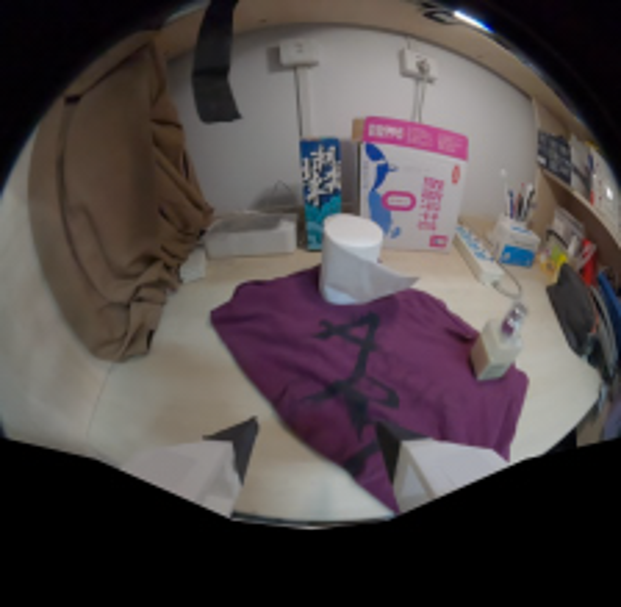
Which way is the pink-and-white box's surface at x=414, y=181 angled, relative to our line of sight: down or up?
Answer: down
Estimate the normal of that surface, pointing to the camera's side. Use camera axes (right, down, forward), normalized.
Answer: (-0.06, 0.69, -0.73)
